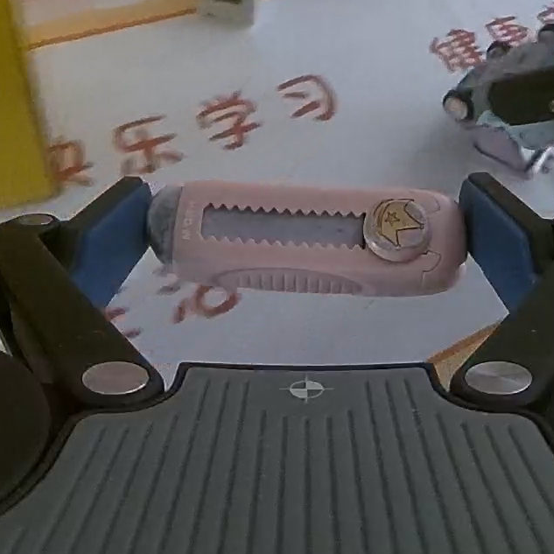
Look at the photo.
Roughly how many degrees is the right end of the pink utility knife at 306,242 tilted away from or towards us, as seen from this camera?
towards us by 6 deg

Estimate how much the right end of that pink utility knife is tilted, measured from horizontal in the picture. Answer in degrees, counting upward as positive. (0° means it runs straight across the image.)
-3

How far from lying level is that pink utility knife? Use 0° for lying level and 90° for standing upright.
13 deg

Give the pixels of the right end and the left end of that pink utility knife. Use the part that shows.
468,246 and 145,229

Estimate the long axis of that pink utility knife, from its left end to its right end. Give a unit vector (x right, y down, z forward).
(0.99, 0.07, -0.14)

